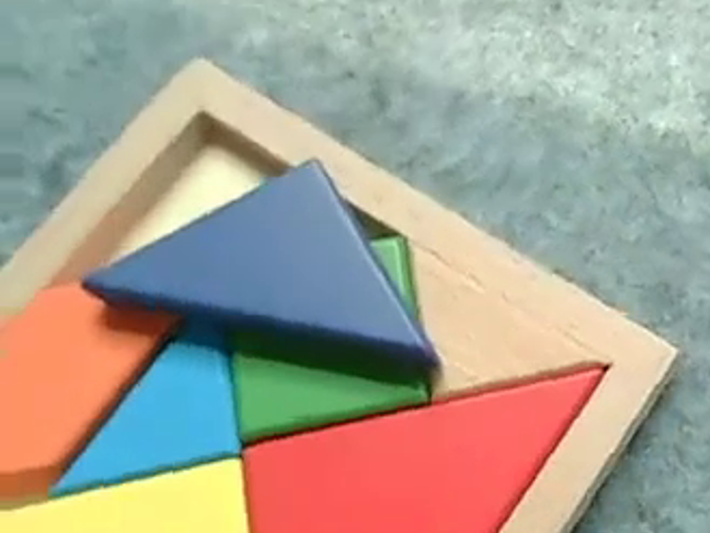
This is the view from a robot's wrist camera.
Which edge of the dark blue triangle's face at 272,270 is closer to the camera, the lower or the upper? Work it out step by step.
Normal (right, down, forward): [-0.28, -0.43, -0.86]
Result: lower
